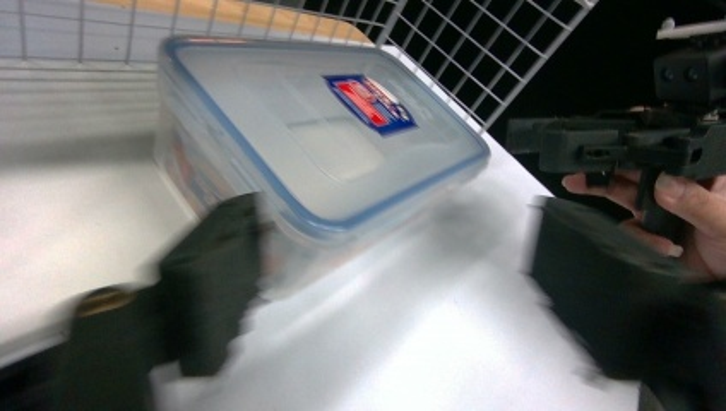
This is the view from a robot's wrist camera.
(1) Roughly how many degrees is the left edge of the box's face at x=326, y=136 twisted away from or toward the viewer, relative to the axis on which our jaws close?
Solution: Toward the viewer by 28 degrees
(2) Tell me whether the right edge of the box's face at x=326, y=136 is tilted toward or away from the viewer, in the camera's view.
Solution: Away from the viewer
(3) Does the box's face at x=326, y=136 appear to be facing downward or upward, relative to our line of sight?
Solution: Upward
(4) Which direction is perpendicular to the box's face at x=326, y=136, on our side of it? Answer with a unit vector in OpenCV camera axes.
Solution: [0.46, -0.62, -0.63]
